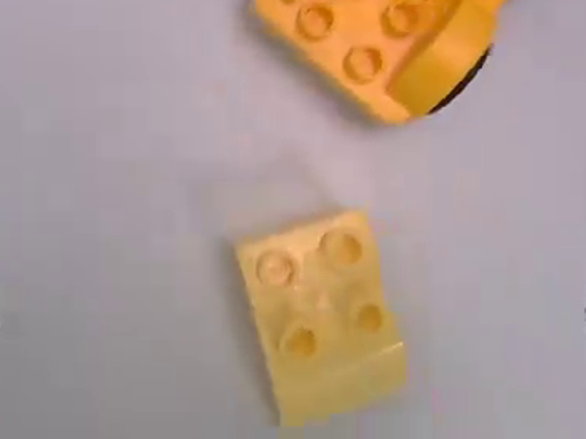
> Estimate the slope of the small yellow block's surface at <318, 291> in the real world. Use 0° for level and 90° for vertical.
2 deg
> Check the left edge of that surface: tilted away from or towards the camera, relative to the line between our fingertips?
towards the camera
